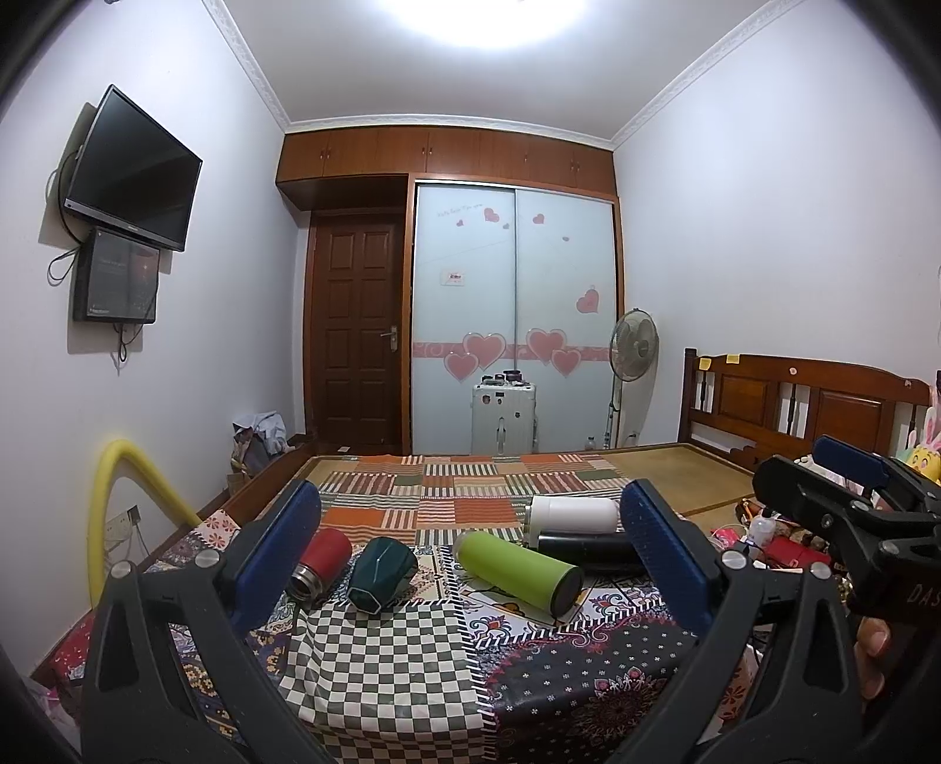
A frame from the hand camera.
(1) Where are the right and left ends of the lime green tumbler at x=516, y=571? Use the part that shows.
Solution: x=577, y=599 and x=455, y=539
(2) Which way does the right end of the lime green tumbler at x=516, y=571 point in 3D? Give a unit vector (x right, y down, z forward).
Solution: (0.65, 0.04, -0.76)
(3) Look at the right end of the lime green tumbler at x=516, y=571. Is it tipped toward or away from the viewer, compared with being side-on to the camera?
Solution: Toward
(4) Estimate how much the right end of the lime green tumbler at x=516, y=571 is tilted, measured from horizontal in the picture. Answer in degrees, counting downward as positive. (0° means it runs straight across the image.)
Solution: 26
